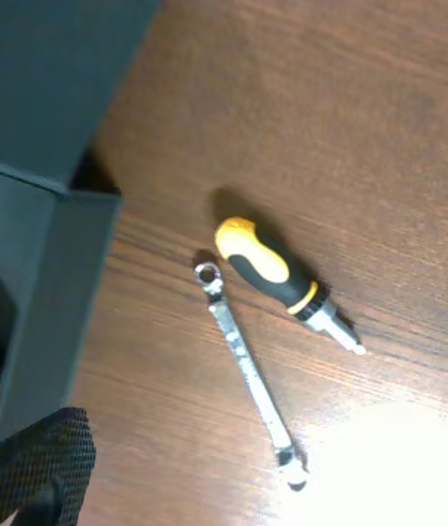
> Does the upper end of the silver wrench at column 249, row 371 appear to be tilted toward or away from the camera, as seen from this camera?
toward the camera
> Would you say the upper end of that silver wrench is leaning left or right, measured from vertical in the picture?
left
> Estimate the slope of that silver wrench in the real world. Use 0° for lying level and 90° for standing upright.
2 degrees
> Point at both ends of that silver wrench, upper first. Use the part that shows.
column 200, row 263 and column 302, row 487
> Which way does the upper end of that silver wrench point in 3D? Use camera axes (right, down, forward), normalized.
x=-0.39, y=-0.91, z=-0.13
